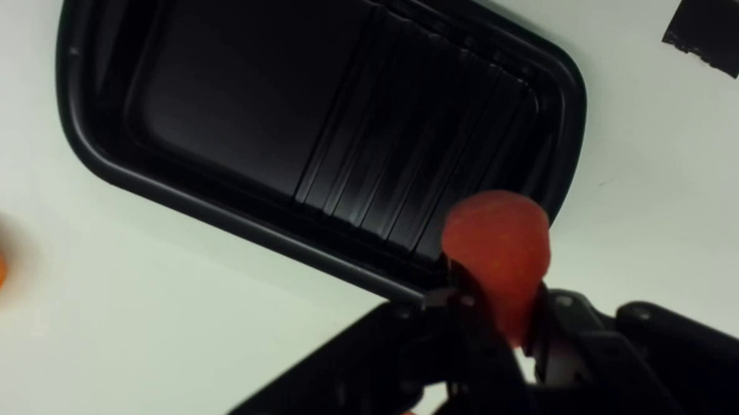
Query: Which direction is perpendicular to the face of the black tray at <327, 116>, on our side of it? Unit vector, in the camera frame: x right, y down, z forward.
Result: [-0.03, 0.19, -0.98]
